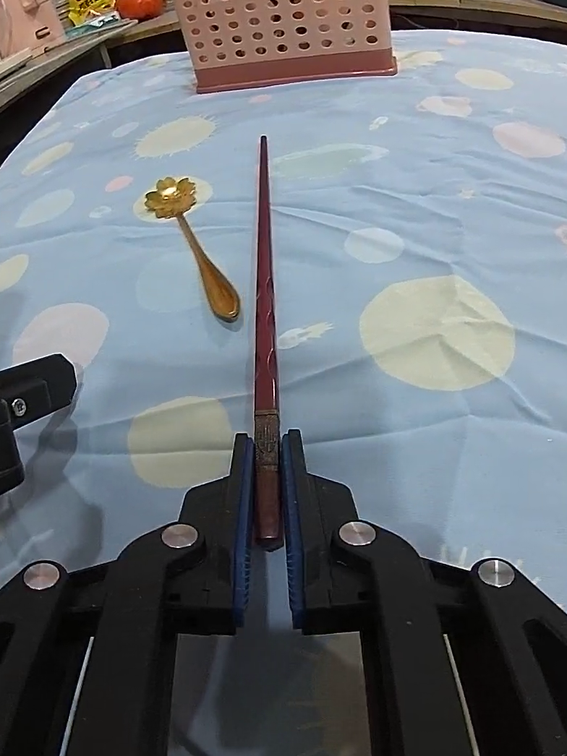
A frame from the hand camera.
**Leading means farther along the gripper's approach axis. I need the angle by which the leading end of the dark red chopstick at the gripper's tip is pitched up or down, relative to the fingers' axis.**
up by 33 degrees

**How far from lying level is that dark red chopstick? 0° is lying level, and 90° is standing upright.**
1 degree

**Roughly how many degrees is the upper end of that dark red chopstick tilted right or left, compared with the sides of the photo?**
left by 1 degree

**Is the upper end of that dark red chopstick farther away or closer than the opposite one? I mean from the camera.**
farther away

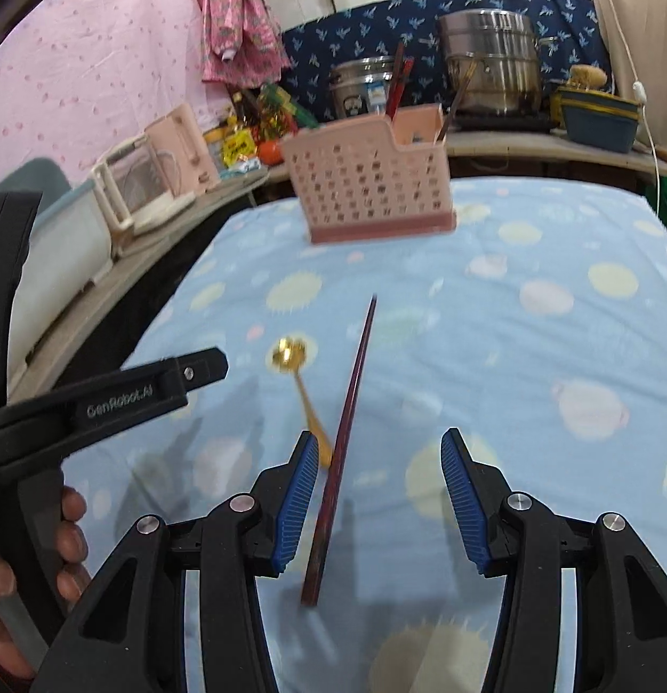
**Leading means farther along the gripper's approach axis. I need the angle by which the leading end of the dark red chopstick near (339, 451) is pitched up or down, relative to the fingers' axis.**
up by 32 degrees

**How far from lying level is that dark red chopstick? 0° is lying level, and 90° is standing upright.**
1 degree

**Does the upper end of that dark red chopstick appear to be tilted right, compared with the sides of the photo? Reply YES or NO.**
YES

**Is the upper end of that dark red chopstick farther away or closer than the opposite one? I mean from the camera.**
farther away

